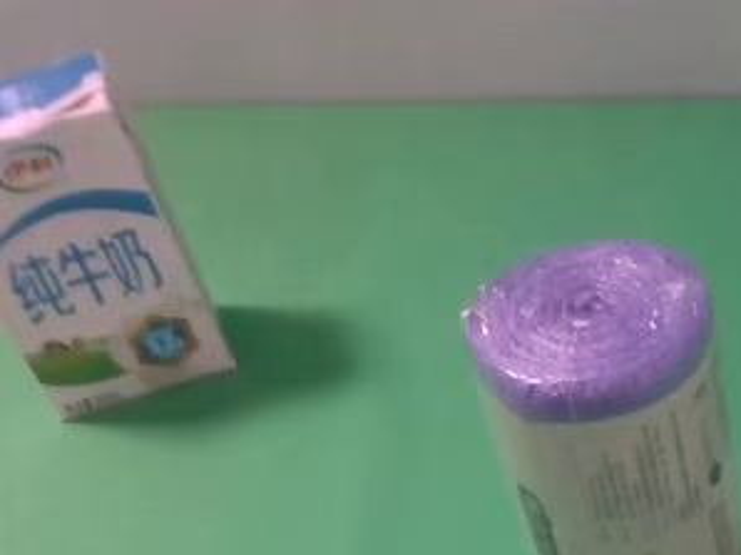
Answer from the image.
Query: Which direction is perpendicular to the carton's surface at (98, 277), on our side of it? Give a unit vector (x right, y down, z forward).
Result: [0.20, 0.51, -0.83]
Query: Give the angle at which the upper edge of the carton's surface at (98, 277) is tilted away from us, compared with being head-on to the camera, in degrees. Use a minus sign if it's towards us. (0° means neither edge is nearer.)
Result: -31
